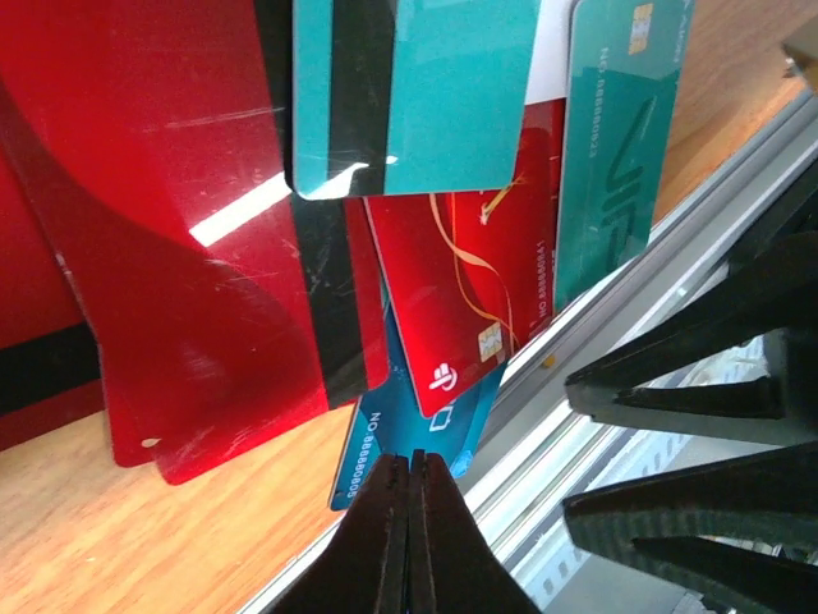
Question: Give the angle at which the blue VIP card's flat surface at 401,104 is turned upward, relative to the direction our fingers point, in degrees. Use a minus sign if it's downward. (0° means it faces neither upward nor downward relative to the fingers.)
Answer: -1

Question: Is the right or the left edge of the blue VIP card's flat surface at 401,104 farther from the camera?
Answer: right

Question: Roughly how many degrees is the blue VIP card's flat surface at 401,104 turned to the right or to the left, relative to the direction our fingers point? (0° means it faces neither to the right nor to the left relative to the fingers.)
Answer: right by 36 deg

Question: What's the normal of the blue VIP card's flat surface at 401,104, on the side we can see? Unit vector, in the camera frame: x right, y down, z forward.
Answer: x=0.58, y=0.38, z=-0.72

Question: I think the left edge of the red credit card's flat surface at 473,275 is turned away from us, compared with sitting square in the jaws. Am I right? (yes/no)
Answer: no

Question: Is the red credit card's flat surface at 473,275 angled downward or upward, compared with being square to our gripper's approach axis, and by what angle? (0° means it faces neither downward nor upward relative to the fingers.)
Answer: down by 3 deg

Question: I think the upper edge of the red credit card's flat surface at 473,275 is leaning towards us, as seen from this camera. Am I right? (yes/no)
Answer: yes

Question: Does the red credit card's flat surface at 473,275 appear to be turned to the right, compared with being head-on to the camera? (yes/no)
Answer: yes

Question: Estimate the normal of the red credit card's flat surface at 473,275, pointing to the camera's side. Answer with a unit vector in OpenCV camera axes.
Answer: x=0.60, y=0.39, z=-0.69

